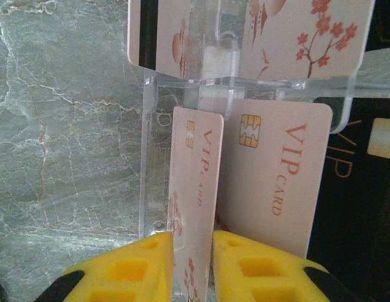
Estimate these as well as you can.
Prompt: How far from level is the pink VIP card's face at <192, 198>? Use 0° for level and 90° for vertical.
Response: 72 degrees

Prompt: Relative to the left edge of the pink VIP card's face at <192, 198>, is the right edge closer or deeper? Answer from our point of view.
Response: closer

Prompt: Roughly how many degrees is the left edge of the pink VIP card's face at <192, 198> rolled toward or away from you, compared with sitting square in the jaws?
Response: 65 degrees away from me

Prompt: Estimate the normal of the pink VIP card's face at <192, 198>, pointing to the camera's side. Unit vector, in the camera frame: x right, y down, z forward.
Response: (-0.90, 0.01, -0.44)

